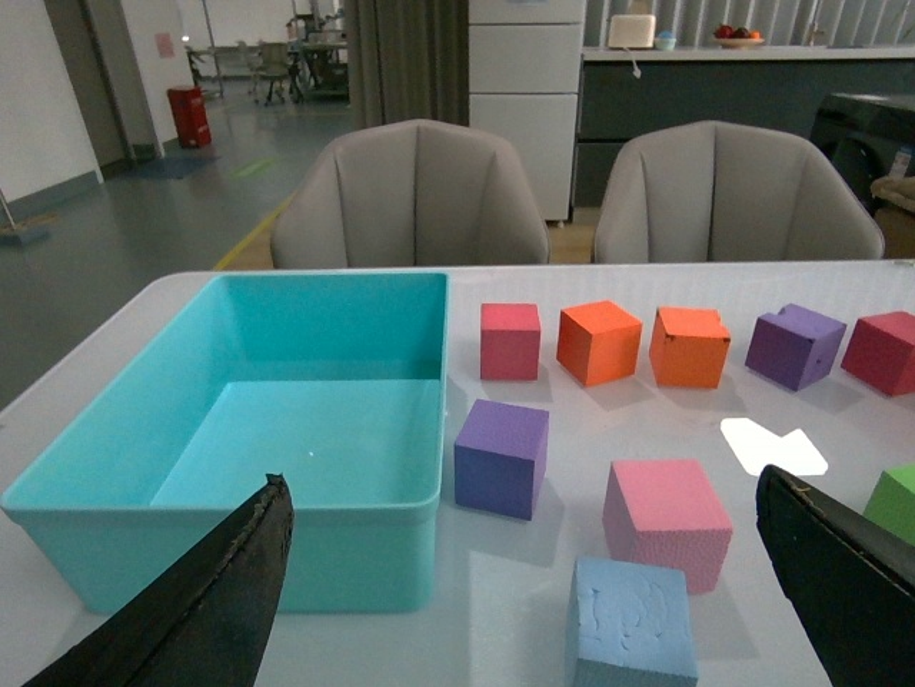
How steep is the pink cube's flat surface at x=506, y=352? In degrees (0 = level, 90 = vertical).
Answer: 87°.
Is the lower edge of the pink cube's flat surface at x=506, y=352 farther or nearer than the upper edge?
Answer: Farther.
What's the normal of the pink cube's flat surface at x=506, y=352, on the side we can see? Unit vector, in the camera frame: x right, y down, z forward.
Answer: (-0.01, 0.53, -0.85)
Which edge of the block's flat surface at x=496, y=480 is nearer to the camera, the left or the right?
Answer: Right.
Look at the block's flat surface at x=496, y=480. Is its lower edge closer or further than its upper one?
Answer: Further.
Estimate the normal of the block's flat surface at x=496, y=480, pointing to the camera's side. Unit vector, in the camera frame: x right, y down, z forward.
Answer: (-0.27, 0.52, -0.81)
